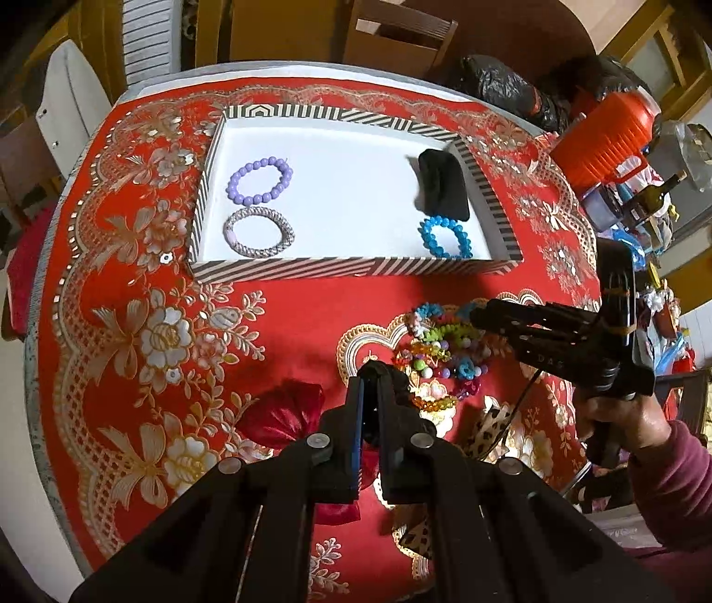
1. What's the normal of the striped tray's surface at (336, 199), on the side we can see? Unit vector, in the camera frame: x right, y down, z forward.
[0.27, -0.38, -0.89]
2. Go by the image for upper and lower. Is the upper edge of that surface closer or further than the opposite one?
Further
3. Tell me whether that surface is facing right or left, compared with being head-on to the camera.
Right
